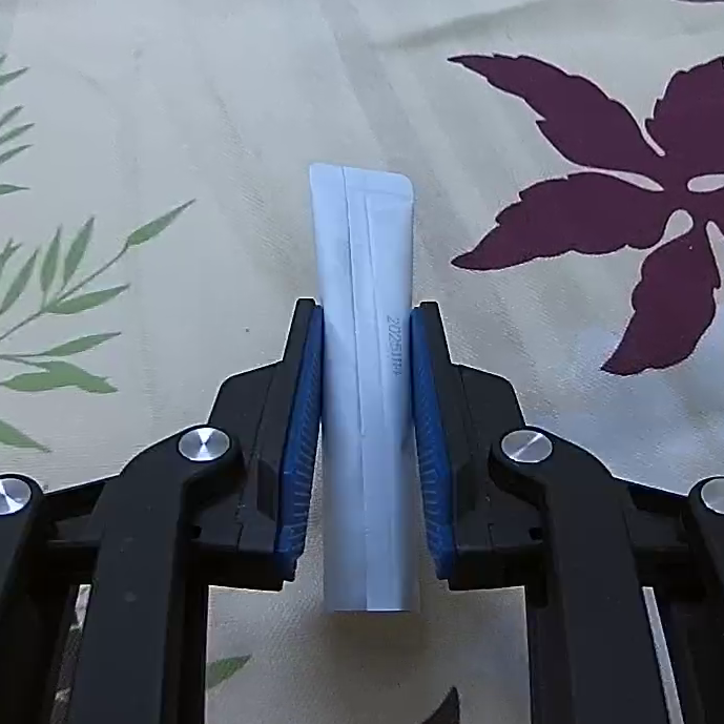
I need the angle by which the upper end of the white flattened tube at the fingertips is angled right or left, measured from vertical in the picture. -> Left by 1°.
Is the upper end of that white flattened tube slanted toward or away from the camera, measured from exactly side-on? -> Away from the camera.
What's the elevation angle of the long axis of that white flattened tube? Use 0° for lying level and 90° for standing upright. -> 7°.
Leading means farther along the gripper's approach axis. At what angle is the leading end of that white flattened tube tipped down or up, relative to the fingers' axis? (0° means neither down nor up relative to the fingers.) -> Up by 41°.
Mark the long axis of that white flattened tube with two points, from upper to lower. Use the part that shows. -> (x=364, y=163) and (x=375, y=614)
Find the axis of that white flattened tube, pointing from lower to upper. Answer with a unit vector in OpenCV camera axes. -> (-0.02, -0.96, 0.29)
